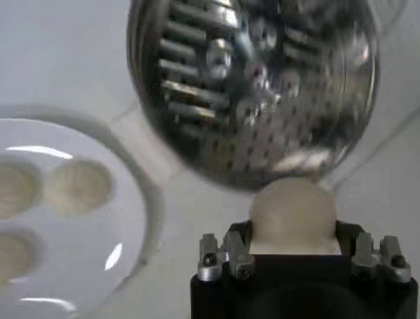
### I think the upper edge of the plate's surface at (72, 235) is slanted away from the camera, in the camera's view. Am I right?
No

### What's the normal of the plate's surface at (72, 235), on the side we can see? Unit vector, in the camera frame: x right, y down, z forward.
x=0.12, y=0.17, z=-0.98

